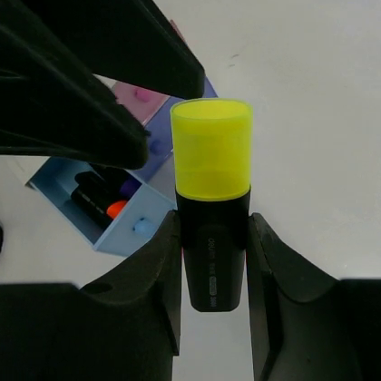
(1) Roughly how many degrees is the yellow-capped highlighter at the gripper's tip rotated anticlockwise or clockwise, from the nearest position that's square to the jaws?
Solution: 0°
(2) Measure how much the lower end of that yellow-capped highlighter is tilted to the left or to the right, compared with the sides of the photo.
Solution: 1° right
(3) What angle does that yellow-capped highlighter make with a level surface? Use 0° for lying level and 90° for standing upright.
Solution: 47°
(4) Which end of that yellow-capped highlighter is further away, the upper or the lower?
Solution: Lower
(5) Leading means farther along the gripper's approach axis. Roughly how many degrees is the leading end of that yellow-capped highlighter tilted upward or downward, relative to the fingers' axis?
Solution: 70° up
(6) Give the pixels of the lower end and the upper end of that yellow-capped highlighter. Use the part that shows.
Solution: (216,310) and (210,98)
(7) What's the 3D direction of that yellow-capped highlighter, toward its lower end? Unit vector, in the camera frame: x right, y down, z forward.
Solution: x=0.05, y=0.84, z=0.53
